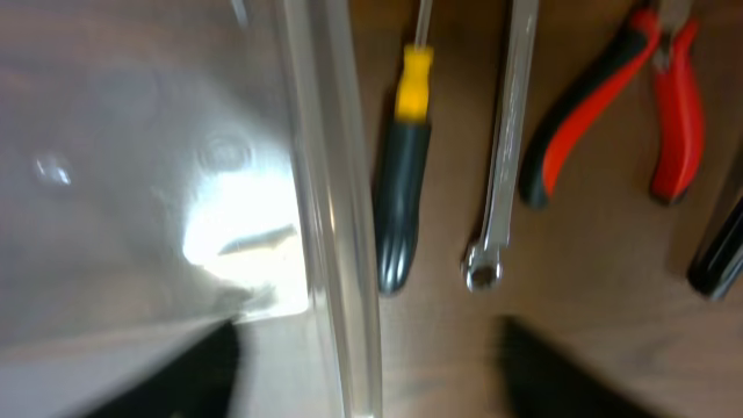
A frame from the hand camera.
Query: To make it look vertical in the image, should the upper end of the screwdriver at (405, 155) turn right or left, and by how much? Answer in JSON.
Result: {"turn": "left", "degrees": 7}
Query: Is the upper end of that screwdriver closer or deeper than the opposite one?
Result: Closer.
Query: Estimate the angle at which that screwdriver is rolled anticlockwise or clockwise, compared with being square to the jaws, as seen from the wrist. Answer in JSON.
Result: {"direction": "clockwise", "degrees": 5}
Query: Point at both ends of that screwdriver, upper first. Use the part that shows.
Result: (424, 0) and (387, 294)
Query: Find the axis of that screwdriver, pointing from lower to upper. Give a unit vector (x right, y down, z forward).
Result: (0.09, -0.94, -0.34)
